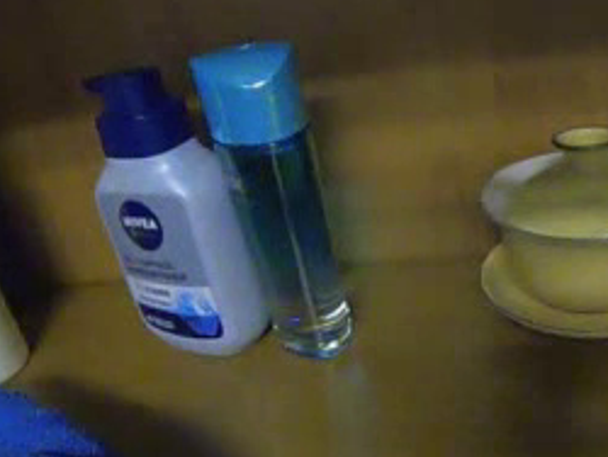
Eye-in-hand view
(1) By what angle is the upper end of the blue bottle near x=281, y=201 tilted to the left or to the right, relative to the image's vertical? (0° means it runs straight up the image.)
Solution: 15 degrees left
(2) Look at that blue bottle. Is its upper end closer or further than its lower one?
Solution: closer
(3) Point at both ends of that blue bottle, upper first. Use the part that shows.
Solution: x=242, y=45 and x=324, y=357
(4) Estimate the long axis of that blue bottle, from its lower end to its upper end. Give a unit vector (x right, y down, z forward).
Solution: x=-0.20, y=-0.86, z=-0.47
